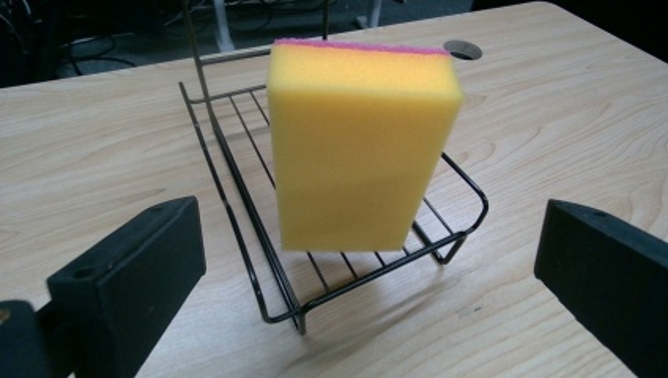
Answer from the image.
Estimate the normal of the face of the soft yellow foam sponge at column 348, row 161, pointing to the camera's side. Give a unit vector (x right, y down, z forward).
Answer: (0.05, 0.75, -0.66)
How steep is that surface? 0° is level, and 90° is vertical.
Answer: 87 degrees
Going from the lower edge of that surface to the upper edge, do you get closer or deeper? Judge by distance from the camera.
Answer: closer
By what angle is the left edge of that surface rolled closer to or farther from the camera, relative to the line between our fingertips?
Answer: 3 degrees closer
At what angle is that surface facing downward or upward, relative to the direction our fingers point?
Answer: 31 degrees down
